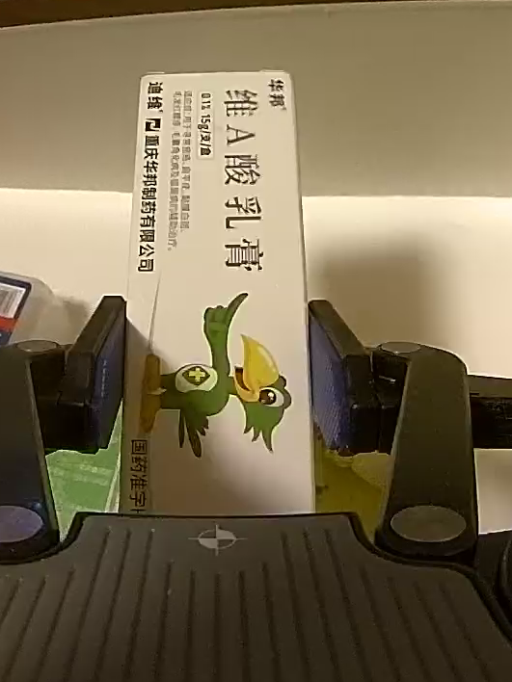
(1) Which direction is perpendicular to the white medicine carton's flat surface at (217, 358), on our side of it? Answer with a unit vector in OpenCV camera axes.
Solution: x=-0.02, y=-0.32, z=-0.95
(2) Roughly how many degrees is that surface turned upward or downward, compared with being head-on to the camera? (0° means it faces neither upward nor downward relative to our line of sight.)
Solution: 17° upward
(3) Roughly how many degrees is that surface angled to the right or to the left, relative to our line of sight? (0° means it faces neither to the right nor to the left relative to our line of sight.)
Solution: 4° to the left
